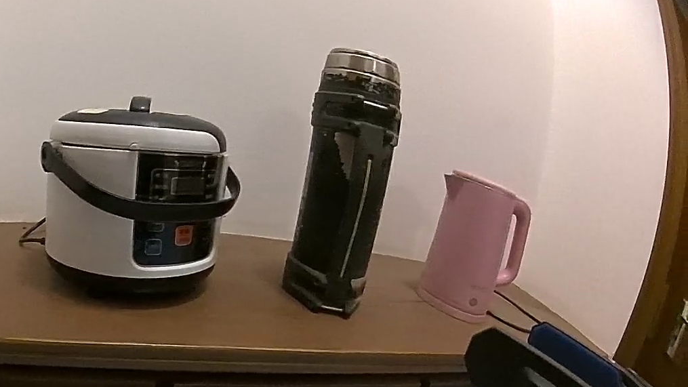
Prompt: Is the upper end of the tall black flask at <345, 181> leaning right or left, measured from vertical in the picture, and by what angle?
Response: 10° right

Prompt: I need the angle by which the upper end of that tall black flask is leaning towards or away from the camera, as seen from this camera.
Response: 2° towards

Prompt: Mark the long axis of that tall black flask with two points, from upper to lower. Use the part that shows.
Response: <362, 49> and <316, 313>

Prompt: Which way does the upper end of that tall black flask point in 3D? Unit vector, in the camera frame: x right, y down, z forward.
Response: [0.21, -0.98, -0.07]

